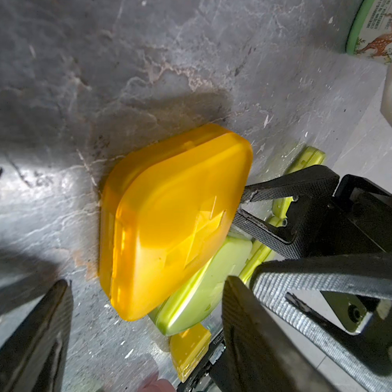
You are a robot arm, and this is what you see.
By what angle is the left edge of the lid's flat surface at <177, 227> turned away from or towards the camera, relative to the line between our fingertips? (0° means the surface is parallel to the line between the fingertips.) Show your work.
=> Normal (right, down, forward): x=0.75, y=0.49, z=-0.45
Line between the fingertips: x=0.98, y=-0.02, z=0.18
Result: Towards by 40 degrees.
